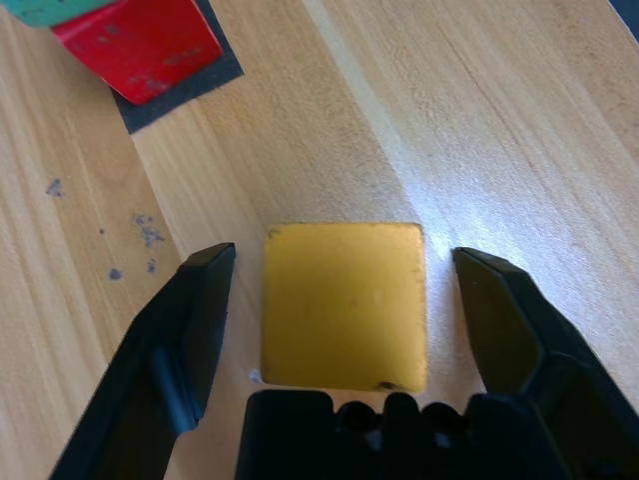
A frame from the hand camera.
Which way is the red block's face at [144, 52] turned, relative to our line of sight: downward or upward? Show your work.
Normal (right, down, forward): x=0.50, y=0.86, z=-0.13
Result: downward
